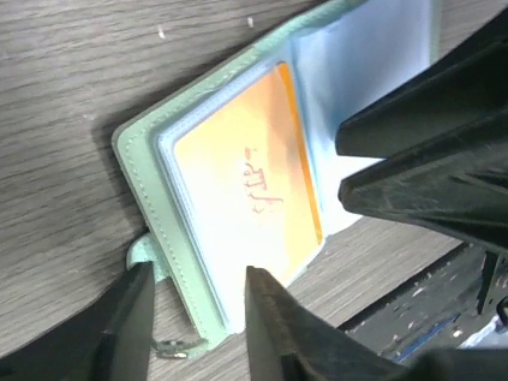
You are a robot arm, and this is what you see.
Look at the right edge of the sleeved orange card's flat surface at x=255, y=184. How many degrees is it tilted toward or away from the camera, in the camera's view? away by 45 degrees
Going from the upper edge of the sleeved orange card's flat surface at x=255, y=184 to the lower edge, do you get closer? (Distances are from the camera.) no
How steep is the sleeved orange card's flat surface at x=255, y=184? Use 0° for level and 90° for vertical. 3 degrees
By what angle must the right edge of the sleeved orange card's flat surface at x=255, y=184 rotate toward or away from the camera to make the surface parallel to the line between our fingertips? turn it toward the camera by 37 degrees
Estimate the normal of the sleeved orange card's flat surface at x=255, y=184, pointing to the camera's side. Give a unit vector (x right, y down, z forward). [0.67, 0.31, -0.67]
